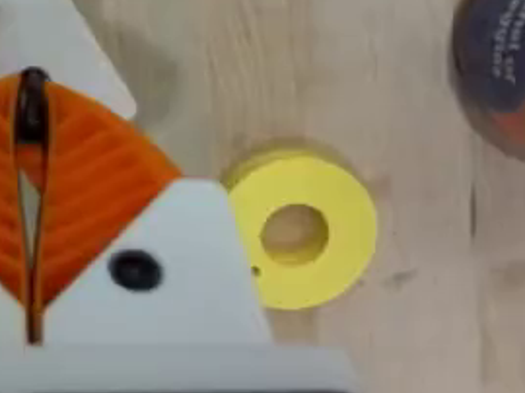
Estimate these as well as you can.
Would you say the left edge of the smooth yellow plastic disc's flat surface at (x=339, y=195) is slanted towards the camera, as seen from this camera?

Yes

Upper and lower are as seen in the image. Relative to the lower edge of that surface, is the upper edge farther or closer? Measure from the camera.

Closer

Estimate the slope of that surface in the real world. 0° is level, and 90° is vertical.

1 degree

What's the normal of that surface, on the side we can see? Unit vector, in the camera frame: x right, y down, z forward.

(0.31, 0.35, -0.89)

